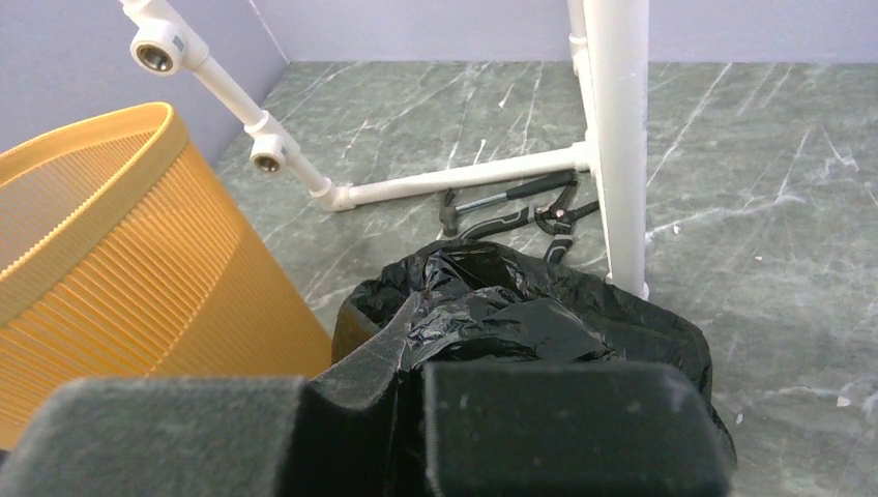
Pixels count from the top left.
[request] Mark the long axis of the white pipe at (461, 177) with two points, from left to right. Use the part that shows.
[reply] (341, 198) and (585, 156)
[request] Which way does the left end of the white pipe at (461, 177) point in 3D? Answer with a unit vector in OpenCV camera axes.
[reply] (-0.94, 0.11, 0.33)
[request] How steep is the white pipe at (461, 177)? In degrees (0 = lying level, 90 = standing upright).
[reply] 0°
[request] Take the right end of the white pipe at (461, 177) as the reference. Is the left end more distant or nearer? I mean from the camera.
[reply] More distant
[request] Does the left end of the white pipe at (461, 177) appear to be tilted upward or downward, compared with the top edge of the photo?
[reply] Down
